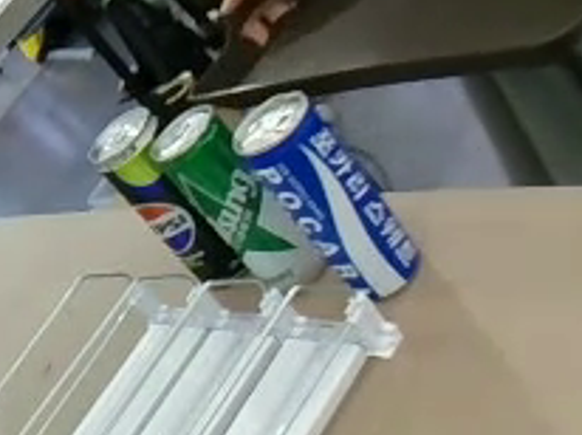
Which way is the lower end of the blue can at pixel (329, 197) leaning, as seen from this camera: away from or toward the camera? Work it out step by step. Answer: Ends: lower (403, 286); upper (253, 110)
Axis, upper to lower (right, down, forward): x=0.59, y=0.66, z=0.47
Result: Away.
